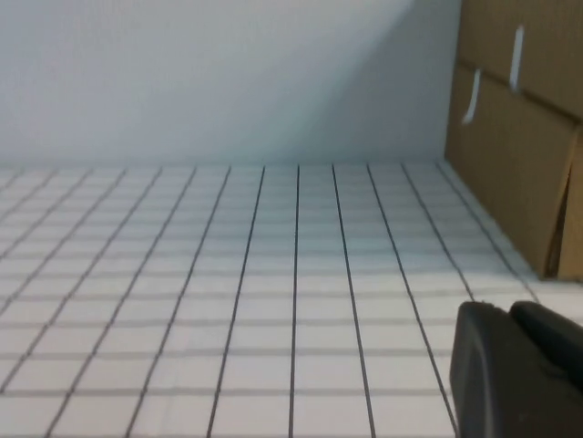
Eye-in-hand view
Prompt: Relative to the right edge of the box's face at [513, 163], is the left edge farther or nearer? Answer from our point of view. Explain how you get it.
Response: Normal (right, down, forward): x=-1.00, y=0.03, z=-0.01
Result: Farther

